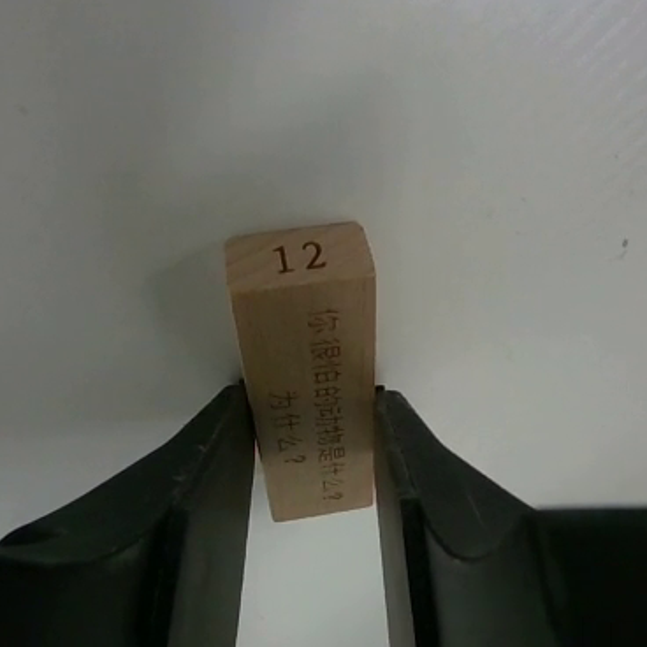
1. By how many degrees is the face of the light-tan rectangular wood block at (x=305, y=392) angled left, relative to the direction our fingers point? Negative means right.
-5
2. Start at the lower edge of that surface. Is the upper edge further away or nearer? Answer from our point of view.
nearer
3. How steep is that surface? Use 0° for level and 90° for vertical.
6°
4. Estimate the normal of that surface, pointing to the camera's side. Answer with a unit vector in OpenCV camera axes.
x=0.08, y=0.68, z=-0.73
